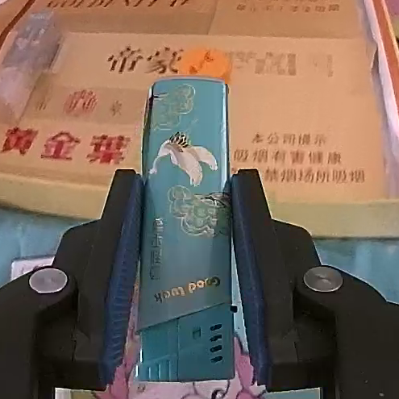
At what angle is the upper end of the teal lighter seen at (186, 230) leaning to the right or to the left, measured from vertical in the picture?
1° to the left

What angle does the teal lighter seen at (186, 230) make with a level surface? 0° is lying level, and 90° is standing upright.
17°

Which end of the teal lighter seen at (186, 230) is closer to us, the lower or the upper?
the lower end

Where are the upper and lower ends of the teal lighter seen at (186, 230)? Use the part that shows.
(183, 77) and (189, 381)

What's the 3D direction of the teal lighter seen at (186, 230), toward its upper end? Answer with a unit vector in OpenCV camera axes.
(-0.03, -0.96, 0.28)

